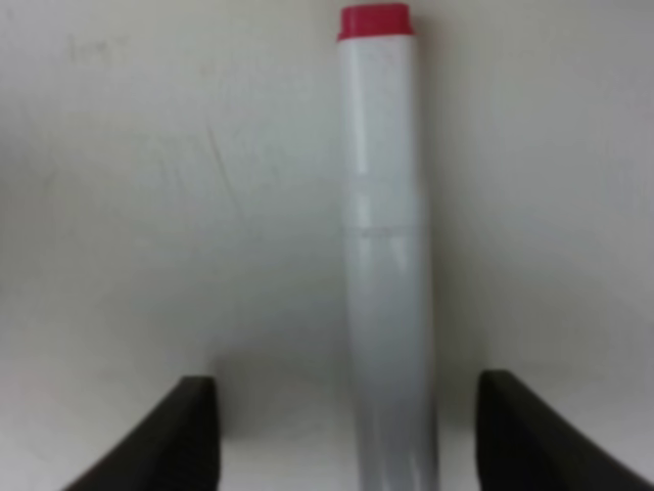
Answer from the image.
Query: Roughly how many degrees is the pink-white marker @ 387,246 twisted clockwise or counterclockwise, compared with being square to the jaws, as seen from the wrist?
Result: 3° counterclockwise
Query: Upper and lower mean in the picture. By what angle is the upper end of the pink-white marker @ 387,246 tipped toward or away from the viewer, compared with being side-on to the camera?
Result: 10° toward the viewer
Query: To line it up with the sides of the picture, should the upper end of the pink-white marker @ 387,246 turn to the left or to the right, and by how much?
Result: turn it 3° to the right
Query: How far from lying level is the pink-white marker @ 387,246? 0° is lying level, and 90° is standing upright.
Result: 3°
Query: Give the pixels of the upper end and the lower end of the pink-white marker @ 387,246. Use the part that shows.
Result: 376,3 and 400,490
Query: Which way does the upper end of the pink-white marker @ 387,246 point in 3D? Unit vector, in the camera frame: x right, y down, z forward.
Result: [-0.06, -0.99, -0.14]
